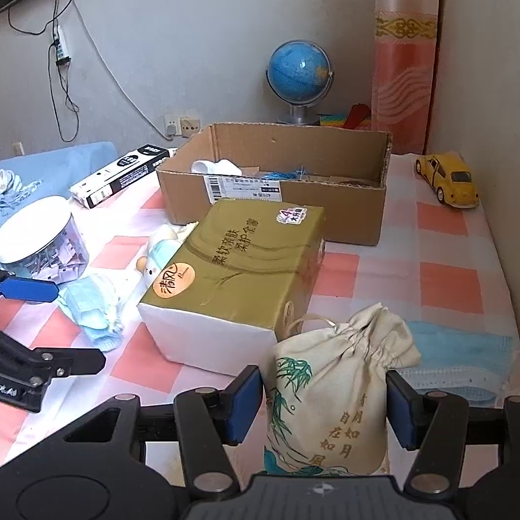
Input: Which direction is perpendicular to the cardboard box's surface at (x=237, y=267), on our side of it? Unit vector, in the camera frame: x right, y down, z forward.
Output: x=-0.10, y=-0.76, z=-0.64
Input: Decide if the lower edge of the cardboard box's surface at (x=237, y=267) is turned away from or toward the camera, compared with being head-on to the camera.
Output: toward the camera
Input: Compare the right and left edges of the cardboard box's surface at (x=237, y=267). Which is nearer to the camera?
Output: the right edge
